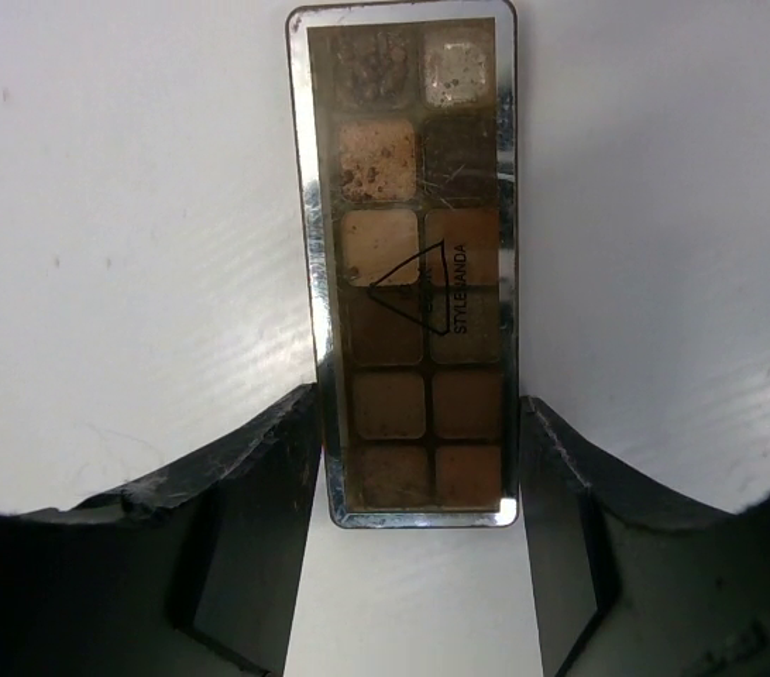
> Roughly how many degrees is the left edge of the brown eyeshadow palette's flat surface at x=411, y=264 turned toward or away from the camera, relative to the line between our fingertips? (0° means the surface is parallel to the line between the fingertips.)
away by 2°
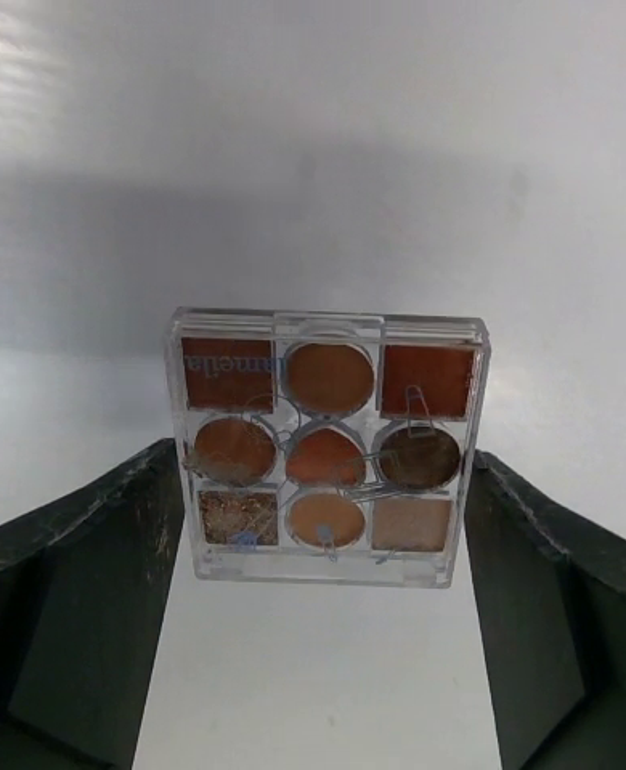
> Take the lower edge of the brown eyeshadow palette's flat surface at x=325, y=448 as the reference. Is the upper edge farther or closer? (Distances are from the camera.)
closer
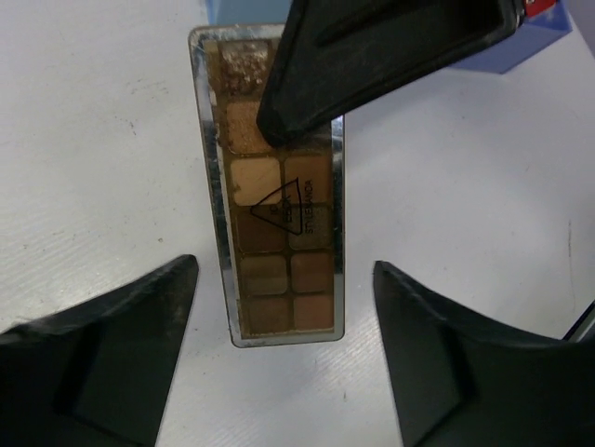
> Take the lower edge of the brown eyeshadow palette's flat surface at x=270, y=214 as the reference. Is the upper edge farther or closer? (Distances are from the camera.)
closer
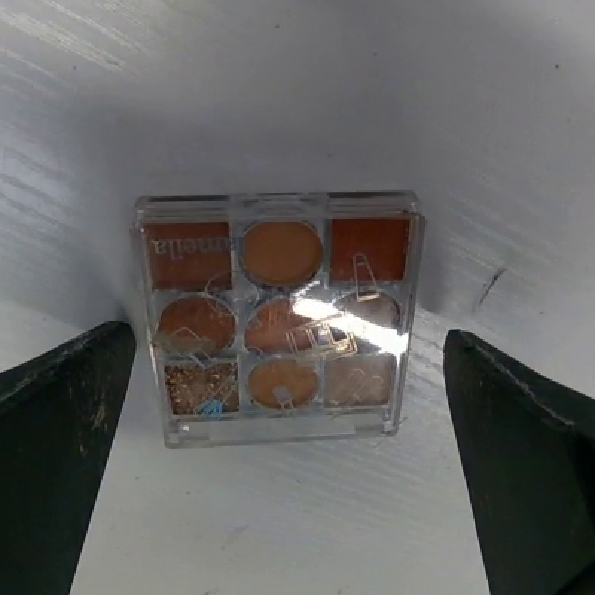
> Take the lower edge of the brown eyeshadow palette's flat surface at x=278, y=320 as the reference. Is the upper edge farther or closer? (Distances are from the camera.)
closer
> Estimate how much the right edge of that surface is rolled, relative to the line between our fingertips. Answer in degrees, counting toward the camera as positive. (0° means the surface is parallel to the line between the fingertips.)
-8
